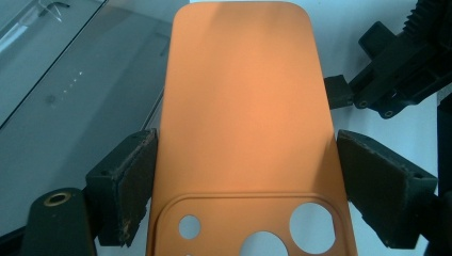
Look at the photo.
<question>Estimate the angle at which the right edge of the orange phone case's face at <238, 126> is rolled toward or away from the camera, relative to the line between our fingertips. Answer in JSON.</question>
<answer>{"direction": "none", "degrees": 0}</answer>
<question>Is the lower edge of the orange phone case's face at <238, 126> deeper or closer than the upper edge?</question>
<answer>Closer</answer>
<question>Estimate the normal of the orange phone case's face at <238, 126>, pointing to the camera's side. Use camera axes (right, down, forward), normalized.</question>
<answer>x=0.01, y=-0.40, z=-0.92</answer>
